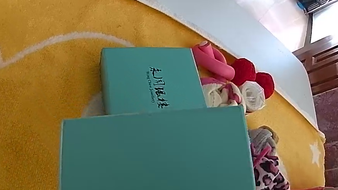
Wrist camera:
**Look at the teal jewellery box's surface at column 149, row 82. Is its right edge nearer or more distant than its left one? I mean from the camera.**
More distant.

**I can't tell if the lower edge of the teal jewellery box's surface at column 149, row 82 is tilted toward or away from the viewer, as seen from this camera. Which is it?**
Toward.

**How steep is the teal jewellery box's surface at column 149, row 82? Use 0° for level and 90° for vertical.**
16 deg.

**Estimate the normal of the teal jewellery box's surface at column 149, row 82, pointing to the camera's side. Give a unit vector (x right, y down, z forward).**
x=0.31, y=-0.42, z=-0.85

